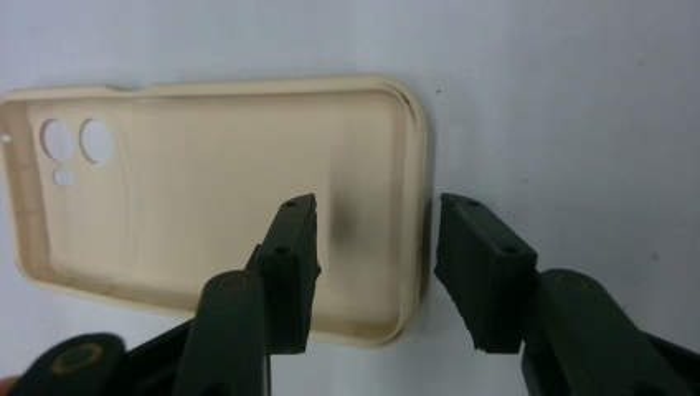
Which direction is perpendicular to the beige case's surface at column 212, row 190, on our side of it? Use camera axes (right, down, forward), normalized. x=-0.30, y=0.16, z=-0.94
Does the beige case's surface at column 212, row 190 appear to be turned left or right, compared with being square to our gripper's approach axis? Left.
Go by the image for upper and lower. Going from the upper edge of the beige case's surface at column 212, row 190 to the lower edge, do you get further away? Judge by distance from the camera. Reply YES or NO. YES
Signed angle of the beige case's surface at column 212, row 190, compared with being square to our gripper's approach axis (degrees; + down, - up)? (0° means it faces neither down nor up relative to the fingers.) -8
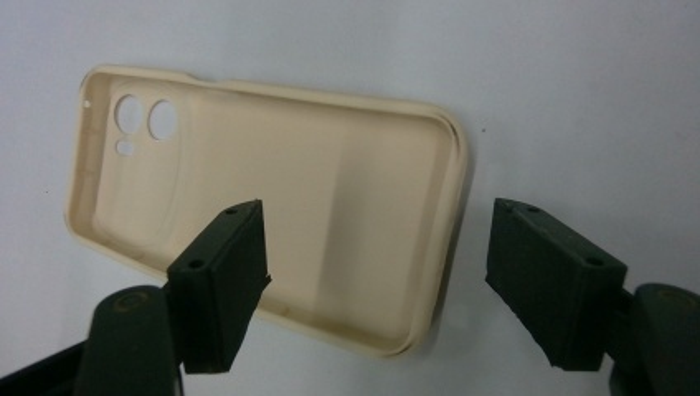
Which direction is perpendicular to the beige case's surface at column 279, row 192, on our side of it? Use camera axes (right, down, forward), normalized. x=-0.36, y=0.00, z=-0.93
